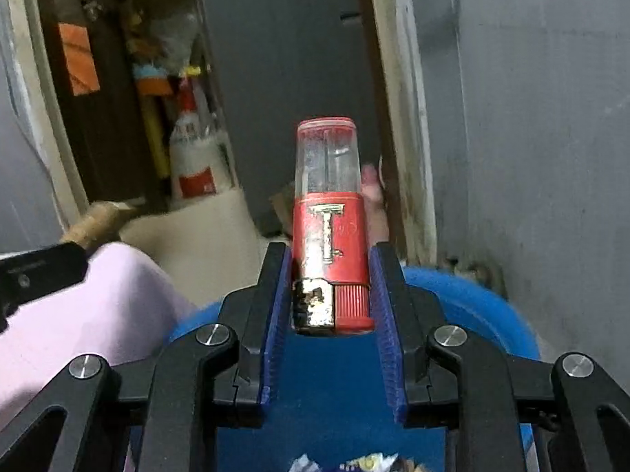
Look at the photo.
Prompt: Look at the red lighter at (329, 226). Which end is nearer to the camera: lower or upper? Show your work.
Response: Ends: lower (332, 334); upper (326, 117)
Axis, upper to lower (right, down, forward): (0.00, 0.85, -0.52)
Result: Lower.

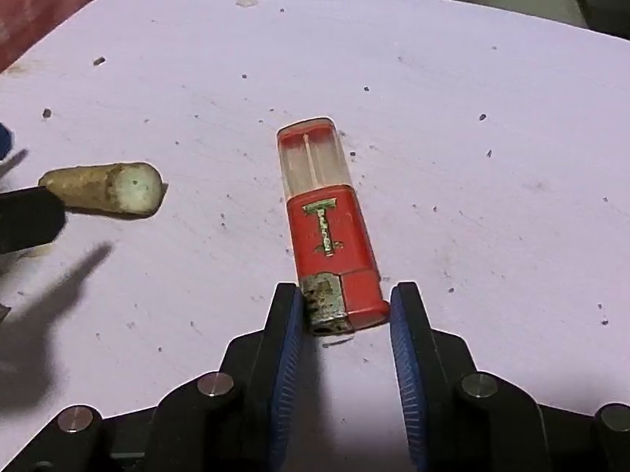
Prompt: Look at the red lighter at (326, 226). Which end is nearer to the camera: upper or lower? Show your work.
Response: Ends: lower (350, 331); upper (303, 121)
Axis, upper to lower (right, down, forward): (0.16, 0.79, -0.59)
Result: Lower.

